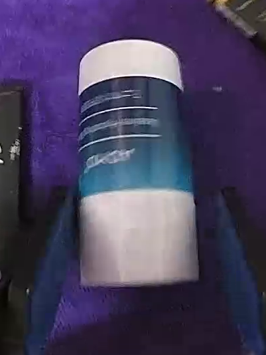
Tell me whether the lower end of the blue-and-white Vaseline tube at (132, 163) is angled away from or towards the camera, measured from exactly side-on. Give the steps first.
Ends: lower (142, 287); upper (123, 39)
Axis, upper to lower (right, down, forward): (0.07, 0.96, -0.26)
Result: Towards
